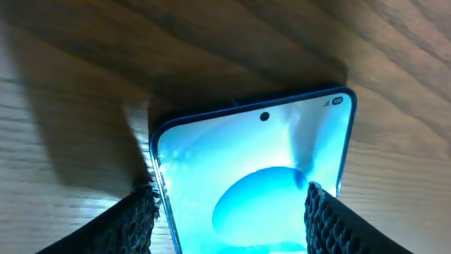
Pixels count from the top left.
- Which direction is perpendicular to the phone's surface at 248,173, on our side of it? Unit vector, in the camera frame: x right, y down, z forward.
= x=0.26, y=0.43, z=-0.86
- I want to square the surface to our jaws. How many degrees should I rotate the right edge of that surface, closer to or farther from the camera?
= Turn it 16° closer to the camera
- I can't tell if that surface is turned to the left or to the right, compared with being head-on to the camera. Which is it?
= Right
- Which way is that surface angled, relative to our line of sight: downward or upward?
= Down
